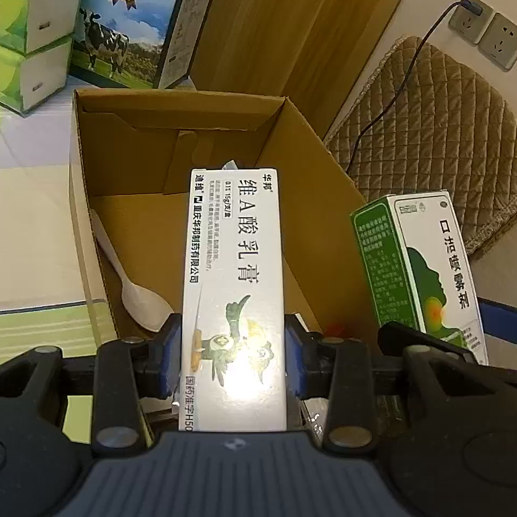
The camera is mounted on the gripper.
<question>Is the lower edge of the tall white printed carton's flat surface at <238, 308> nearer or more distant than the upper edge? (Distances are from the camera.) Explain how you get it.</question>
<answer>Normal (right, down, forward): x=0.03, y=-0.39, z=-0.92
Result: nearer</answer>
